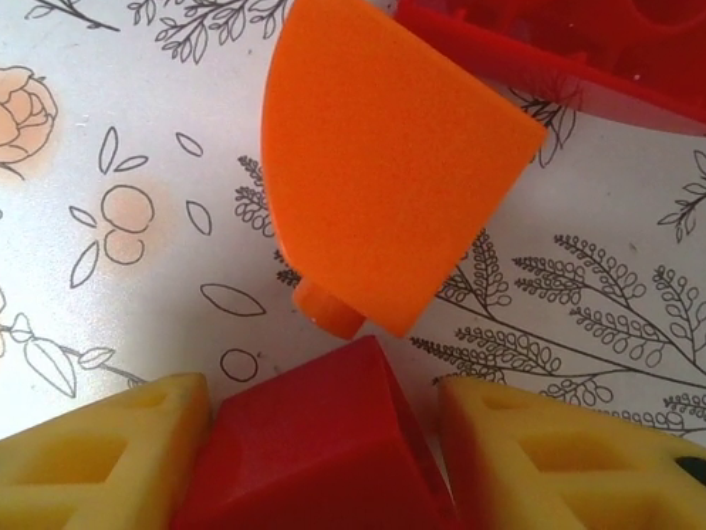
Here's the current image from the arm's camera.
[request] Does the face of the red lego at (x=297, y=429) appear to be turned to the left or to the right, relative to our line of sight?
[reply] left
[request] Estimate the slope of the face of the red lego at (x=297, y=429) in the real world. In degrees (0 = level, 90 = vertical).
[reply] 85°
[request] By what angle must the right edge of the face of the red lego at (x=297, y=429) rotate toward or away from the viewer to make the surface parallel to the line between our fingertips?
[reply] turn it 23° away from the viewer
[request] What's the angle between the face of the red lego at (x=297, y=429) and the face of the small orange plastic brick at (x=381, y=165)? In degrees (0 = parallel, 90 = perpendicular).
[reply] 84°
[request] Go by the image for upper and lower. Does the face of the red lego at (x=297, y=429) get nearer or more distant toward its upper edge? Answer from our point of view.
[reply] more distant
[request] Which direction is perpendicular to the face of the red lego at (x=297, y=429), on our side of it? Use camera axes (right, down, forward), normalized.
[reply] [-0.40, -0.87, -0.30]
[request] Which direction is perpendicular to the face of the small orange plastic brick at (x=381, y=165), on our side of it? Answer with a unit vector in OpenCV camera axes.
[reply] [0.04, 0.21, -0.98]
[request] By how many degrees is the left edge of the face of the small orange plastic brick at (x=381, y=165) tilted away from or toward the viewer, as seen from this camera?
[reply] 5° toward
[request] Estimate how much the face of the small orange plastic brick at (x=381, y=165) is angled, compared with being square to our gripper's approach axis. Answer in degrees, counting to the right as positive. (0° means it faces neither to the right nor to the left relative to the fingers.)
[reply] -1
